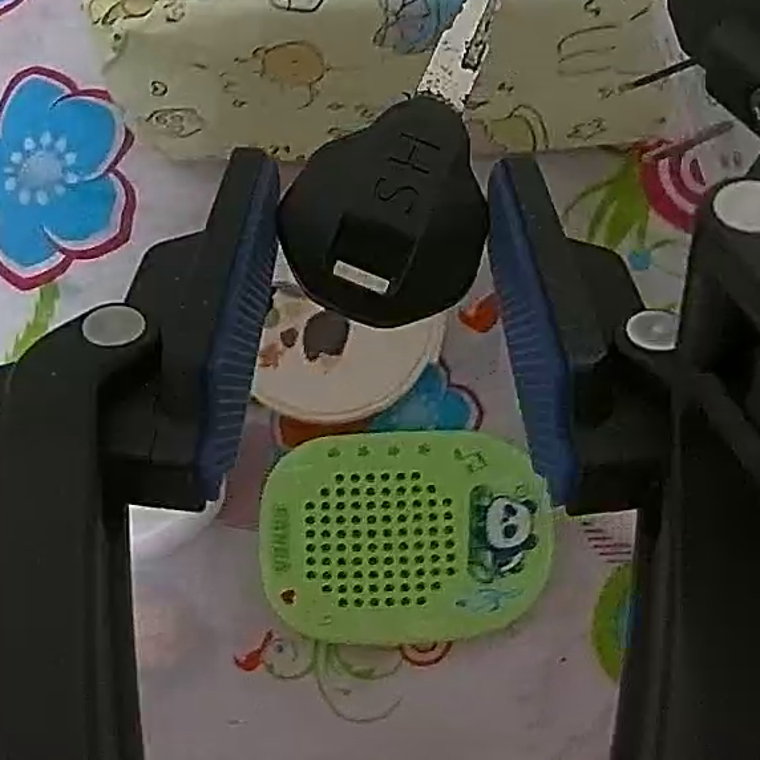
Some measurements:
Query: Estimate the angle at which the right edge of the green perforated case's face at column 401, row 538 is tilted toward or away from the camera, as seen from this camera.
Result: 1° away.
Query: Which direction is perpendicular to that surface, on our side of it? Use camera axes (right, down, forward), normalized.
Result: [0.00, -0.17, -0.99]
